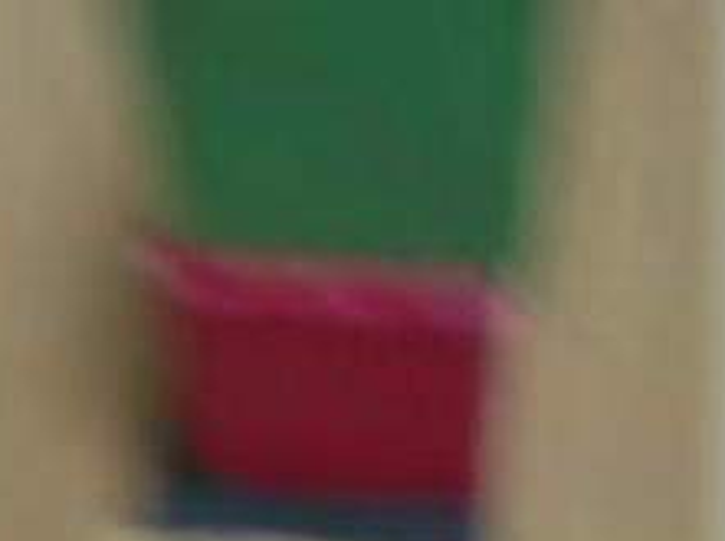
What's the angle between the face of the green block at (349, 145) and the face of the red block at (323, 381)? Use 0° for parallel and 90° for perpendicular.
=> 2°.
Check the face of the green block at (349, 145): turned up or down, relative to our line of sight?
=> Down.
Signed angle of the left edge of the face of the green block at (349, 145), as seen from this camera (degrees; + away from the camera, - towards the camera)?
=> 6
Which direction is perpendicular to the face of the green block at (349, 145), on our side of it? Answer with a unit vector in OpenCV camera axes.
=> (-0.07, 0.71, -0.70)
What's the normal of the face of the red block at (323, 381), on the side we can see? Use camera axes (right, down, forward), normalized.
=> (-0.10, 0.70, -0.71)
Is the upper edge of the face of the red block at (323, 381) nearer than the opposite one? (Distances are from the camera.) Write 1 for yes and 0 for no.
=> 1
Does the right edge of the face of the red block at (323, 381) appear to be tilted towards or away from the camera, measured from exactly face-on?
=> Towards.
